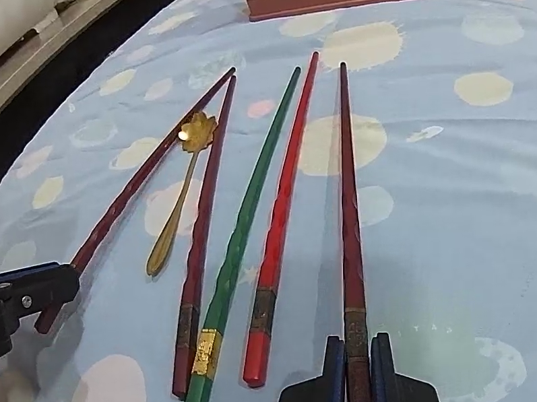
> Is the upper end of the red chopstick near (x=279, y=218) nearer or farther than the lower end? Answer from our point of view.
Farther.
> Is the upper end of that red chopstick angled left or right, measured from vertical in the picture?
Right.
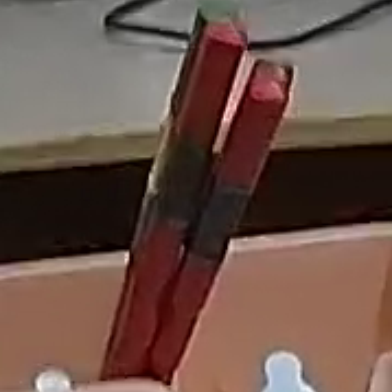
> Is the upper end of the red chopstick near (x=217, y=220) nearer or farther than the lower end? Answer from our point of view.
Nearer.
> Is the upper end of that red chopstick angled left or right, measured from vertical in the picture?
Right.
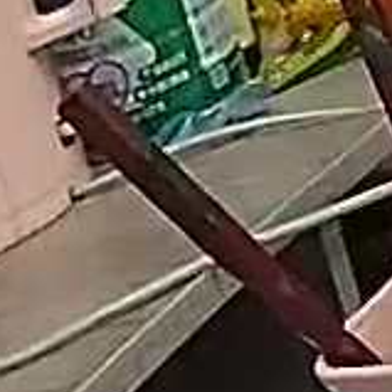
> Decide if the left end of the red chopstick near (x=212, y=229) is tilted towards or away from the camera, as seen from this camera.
Towards.
